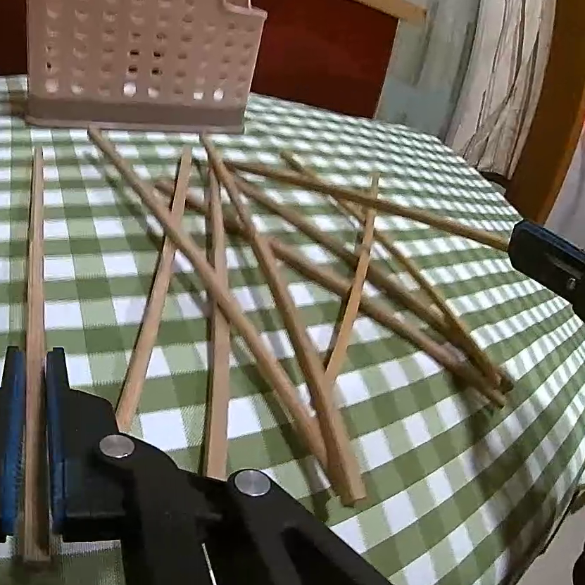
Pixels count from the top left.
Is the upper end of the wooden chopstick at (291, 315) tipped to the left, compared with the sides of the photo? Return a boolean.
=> true
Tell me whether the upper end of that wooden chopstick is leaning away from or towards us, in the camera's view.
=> away from us
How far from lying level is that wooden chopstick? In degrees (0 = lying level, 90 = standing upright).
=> 1°
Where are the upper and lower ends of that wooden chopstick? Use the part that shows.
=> (199, 135) and (352, 505)
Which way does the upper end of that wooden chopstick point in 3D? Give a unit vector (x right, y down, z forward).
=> x=-0.34, y=-0.69, z=0.64
